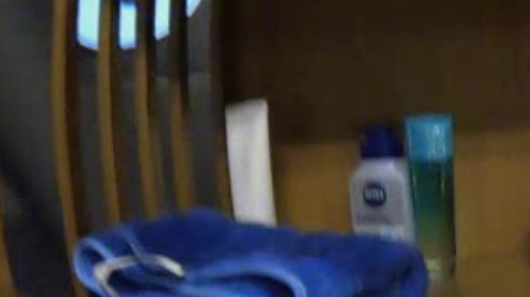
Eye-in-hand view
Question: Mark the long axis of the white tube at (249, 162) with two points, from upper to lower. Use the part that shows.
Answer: (246, 99) and (255, 225)

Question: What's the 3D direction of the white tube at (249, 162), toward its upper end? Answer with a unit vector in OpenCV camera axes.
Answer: x=-0.07, y=-1.00, z=0.04

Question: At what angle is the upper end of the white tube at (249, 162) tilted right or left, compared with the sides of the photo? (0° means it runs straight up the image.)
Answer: Left by 4 degrees.

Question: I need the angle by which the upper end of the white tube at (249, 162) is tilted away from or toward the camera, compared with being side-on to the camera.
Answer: Away by 1 degree.

